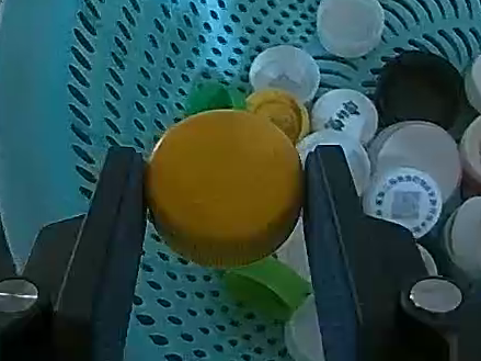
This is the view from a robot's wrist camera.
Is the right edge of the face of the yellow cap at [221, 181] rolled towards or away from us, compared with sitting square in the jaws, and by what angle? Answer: Towards us by 2 degrees.
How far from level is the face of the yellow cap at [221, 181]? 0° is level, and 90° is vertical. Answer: 1 degree.
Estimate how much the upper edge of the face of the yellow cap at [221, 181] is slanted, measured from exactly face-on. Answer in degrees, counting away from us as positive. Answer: 22
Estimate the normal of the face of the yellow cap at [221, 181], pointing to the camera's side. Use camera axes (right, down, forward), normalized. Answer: (0.01, -0.37, -0.93)
